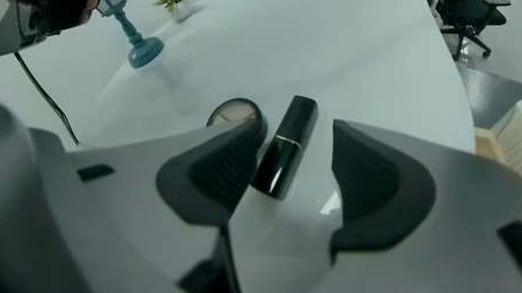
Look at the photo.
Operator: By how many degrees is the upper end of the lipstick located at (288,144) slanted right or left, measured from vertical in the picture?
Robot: Right by 25 deg
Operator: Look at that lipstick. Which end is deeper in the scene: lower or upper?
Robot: Upper
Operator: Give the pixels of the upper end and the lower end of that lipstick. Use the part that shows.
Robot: (308,98) and (265,193)
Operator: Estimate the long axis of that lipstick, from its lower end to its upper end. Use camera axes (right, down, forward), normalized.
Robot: (0.47, -0.87, 0.12)
